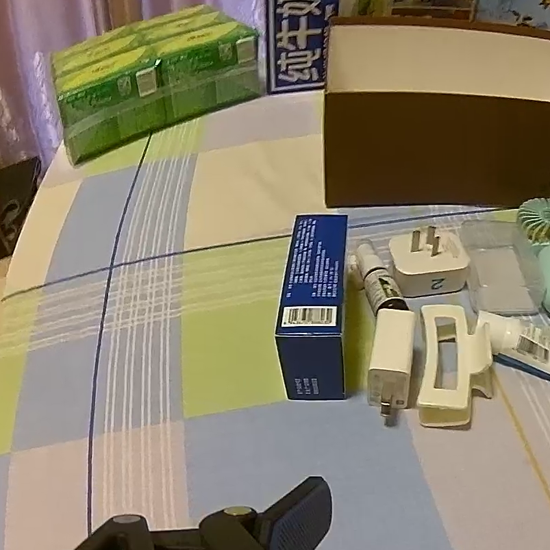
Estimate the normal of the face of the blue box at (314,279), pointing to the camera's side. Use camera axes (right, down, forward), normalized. x=-0.14, y=-0.74, z=-0.66
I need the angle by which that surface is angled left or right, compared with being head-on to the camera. left by 7°
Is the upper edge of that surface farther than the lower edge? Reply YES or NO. YES
